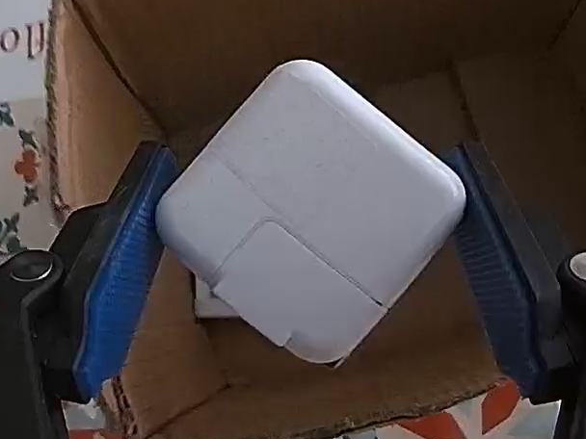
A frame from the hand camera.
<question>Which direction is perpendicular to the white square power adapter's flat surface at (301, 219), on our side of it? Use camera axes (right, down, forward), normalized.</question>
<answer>x=-0.03, y=0.04, z=-1.00</answer>
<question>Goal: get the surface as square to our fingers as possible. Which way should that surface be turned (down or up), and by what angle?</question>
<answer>turn it down by 33 deg</answer>
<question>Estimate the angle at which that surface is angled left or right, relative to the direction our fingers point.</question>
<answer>left by 1 deg</answer>
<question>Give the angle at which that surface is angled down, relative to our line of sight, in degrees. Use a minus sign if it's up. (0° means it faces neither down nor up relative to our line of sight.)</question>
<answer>3</answer>
